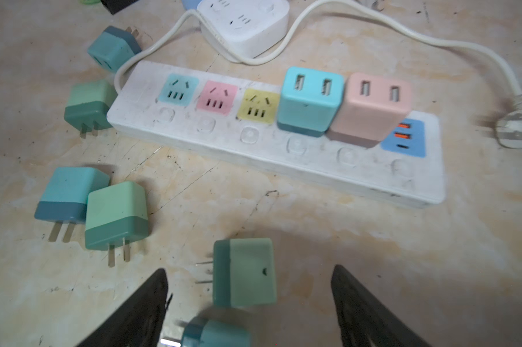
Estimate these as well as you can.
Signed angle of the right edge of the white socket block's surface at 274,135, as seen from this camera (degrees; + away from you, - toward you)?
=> 4
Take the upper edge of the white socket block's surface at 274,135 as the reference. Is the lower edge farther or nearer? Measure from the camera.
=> nearer
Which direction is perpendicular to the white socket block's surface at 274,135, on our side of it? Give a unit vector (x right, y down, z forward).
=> (0.00, -0.35, -0.94)
